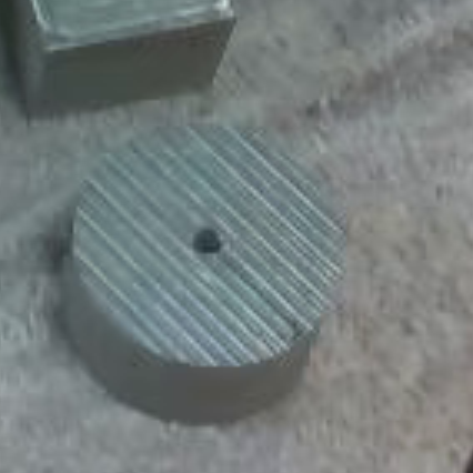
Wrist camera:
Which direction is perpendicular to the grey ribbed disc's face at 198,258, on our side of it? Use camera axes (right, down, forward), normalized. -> (0.15, -0.42, -0.90)
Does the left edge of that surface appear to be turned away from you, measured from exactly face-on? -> nope
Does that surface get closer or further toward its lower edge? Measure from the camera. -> closer
